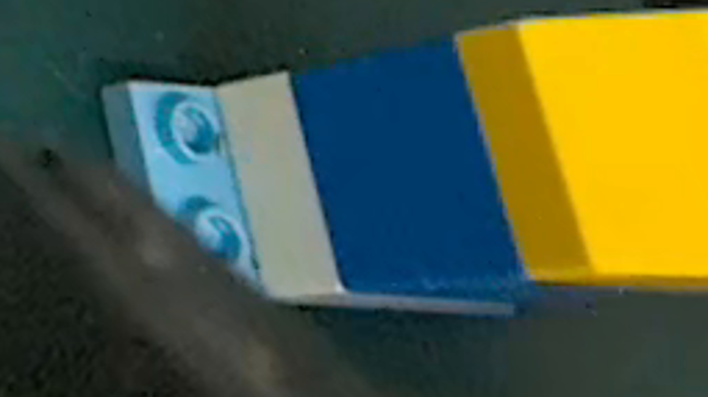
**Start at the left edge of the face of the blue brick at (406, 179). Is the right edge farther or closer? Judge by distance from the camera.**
closer

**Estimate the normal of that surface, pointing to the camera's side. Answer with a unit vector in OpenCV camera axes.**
(-0.72, 0.10, -0.69)

